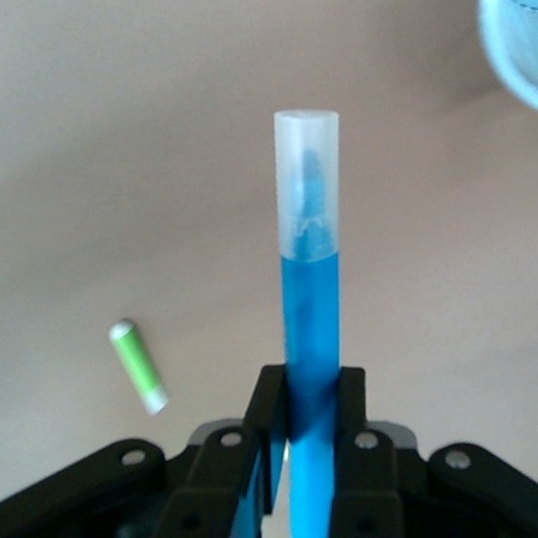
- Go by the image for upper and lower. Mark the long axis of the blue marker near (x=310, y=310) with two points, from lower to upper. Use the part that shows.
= (x=314, y=537) and (x=307, y=110)
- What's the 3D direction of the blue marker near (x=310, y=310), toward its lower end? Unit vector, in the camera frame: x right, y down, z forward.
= [0.04, 0.93, 0.36]
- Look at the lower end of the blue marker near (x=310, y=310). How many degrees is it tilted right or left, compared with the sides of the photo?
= right by 1°
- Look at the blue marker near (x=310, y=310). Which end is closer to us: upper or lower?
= upper
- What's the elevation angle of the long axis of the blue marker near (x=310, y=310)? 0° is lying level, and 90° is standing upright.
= 26°
